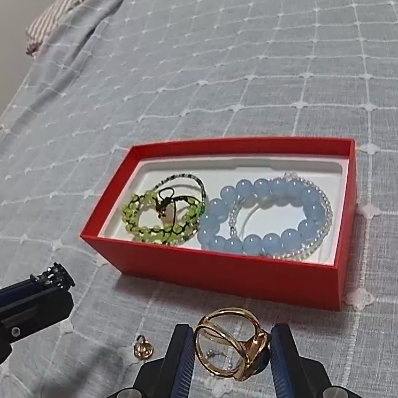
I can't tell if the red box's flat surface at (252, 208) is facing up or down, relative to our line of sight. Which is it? Up.
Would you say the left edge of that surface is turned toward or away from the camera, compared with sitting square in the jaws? Away.
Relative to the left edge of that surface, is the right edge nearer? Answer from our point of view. Yes.
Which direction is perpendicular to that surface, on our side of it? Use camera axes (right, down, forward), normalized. [-0.43, -0.53, -0.73]
